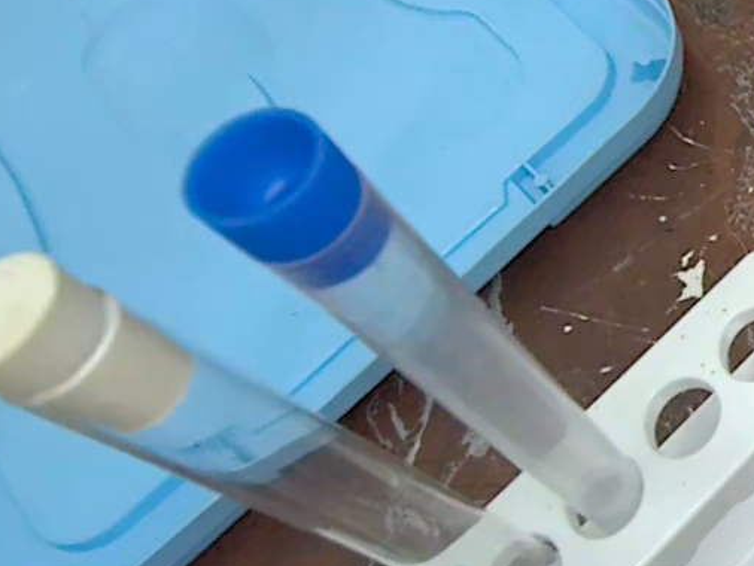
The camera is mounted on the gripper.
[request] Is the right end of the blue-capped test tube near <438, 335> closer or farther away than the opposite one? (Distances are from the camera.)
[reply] Farther away
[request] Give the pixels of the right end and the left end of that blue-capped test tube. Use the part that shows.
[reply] <633, 514> and <216, 131>
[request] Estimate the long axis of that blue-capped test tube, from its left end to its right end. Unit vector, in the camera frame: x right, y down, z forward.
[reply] (0.49, 0.48, 0.73)
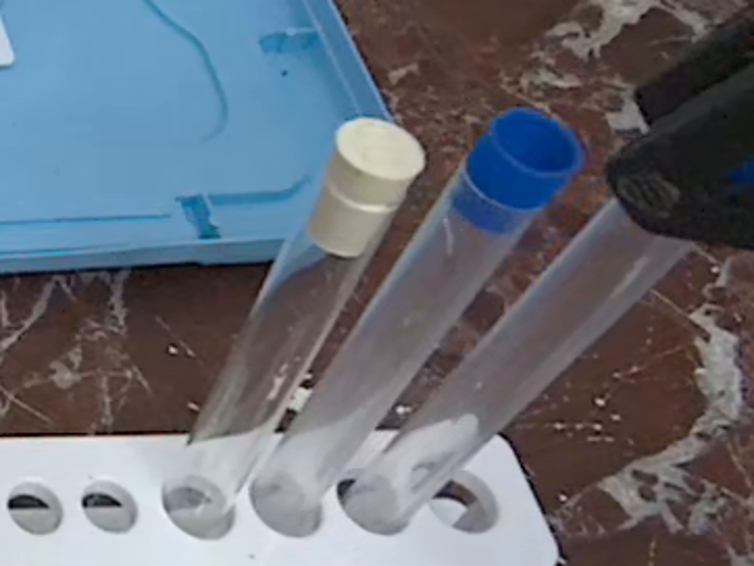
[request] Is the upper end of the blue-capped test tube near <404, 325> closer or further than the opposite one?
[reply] Closer
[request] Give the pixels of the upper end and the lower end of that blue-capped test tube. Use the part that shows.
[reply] <554, 118> and <263, 519>
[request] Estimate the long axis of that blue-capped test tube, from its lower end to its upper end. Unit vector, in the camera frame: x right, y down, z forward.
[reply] (0.40, -0.61, -0.69)
